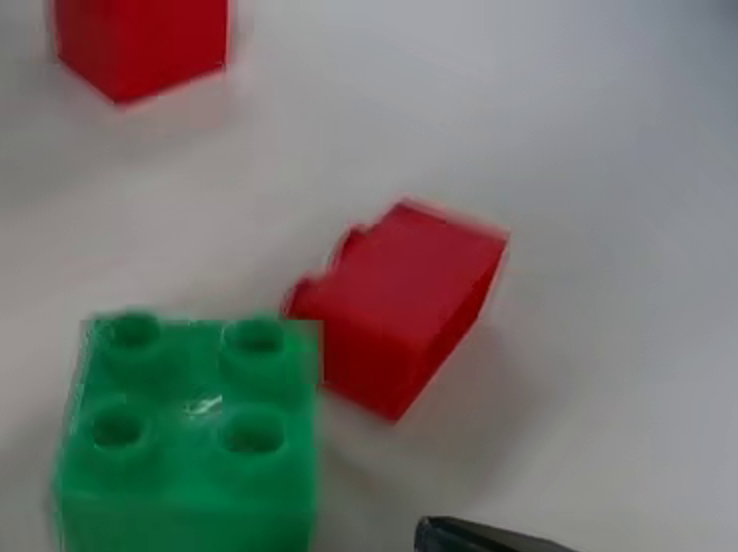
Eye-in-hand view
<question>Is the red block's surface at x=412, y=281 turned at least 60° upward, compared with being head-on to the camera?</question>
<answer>no</answer>
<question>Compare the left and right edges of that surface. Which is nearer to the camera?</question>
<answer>left</answer>
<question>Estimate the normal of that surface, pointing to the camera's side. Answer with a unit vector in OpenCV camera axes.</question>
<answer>(0.21, -0.73, -0.65)</answer>
